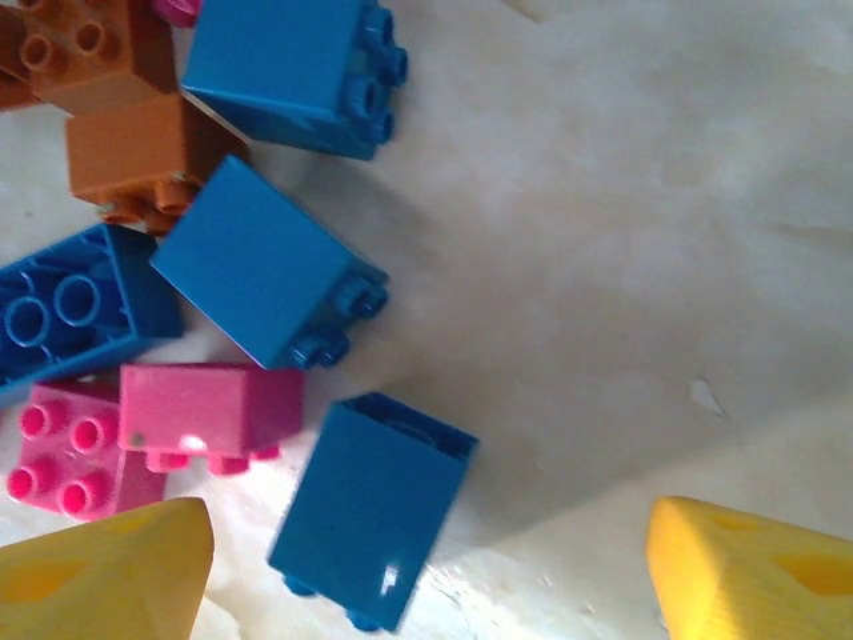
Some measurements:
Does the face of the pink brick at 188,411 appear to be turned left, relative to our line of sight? yes
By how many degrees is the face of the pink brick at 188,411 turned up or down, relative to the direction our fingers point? up by 29°
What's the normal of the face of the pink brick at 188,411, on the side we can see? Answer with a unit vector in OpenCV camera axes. (-0.19, -0.07, -0.98)
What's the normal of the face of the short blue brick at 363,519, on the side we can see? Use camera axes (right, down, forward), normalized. (-0.16, -0.06, -0.99)
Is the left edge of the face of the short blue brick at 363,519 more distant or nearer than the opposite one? more distant
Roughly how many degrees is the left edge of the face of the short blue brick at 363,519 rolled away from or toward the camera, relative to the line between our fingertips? away from the camera by 9°
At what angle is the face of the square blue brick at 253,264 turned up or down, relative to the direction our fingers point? up by 29°
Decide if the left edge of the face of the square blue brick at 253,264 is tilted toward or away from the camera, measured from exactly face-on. away from the camera
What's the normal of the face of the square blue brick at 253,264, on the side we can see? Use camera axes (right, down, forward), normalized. (-0.17, -0.06, -0.98)
